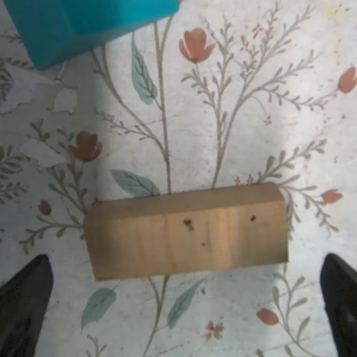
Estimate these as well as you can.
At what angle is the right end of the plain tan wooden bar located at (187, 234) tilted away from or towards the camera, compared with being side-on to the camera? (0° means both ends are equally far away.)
towards the camera by 7°

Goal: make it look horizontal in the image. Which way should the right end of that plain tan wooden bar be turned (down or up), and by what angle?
turn it down by 8°

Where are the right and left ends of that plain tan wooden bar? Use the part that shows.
(289, 220) and (83, 249)

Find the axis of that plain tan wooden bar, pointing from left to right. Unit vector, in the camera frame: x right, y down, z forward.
(0.98, -0.14, -0.12)

